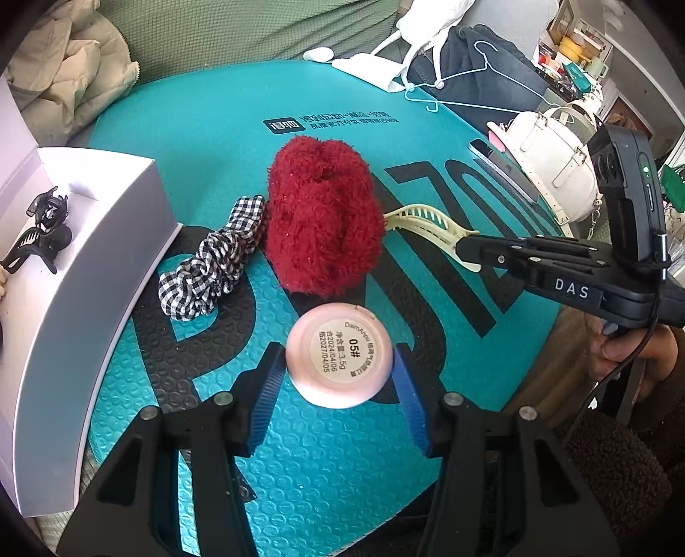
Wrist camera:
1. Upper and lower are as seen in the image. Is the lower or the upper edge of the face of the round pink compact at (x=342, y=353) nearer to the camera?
lower
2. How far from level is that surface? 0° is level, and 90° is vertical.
6 deg
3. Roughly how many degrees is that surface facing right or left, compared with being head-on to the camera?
8 deg right
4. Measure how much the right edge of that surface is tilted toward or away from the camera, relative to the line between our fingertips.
6 deg away
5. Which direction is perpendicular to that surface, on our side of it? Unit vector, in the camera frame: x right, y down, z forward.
(0.13, -0.52, -0.84)
